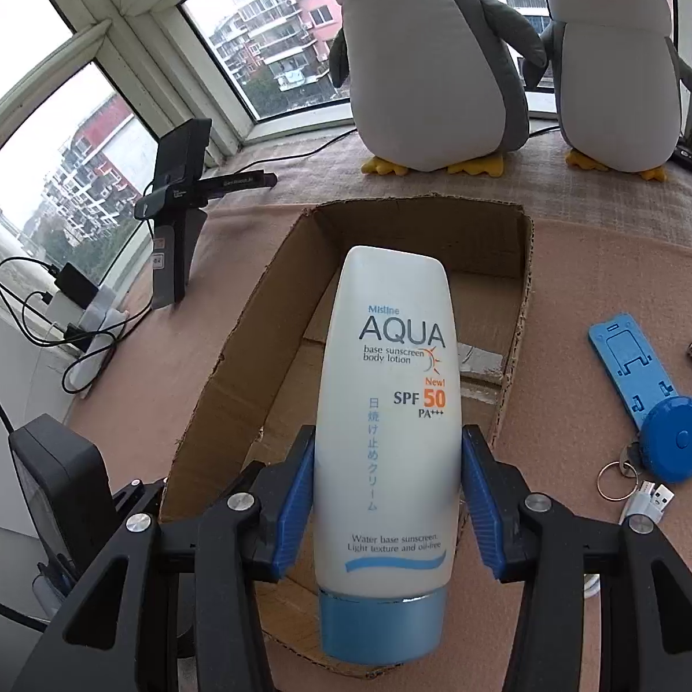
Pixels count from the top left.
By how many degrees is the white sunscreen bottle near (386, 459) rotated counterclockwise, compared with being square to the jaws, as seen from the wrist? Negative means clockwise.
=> -2
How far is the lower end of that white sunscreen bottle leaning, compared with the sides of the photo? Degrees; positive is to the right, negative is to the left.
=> -1
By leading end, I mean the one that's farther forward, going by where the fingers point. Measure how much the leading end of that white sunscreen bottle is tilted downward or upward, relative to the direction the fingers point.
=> 57° up
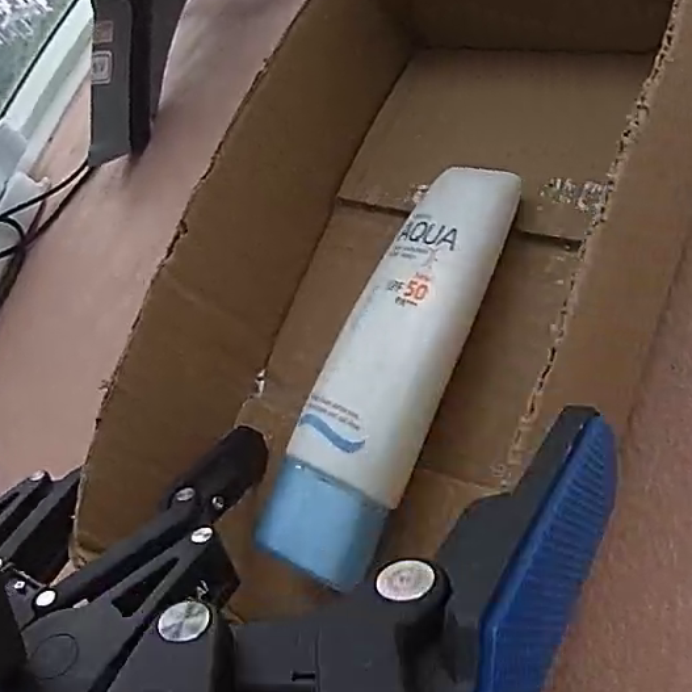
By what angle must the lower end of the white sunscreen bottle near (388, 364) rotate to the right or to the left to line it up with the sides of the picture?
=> turn it 24° right
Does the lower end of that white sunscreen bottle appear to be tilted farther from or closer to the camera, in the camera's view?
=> closer
